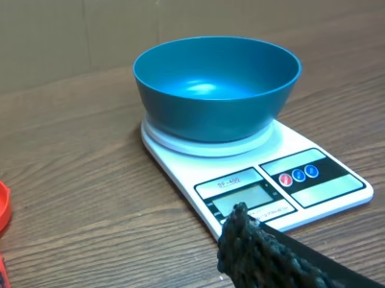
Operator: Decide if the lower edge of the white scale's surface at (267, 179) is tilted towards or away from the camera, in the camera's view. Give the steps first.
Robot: Normal (right, down, forward): (0.11, -0.73, -0.67)
Result: towards
